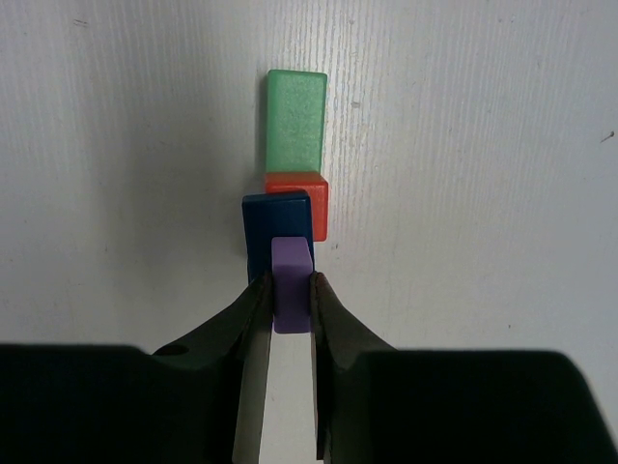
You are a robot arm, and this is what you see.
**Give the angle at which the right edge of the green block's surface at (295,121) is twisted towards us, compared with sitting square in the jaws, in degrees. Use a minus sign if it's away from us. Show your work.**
Normal (right, down, forward): x=0.12, y=0.31, z=-0.94
Line between the fingertips: x=1.00, y=0.01, z=0.00
Result: -7

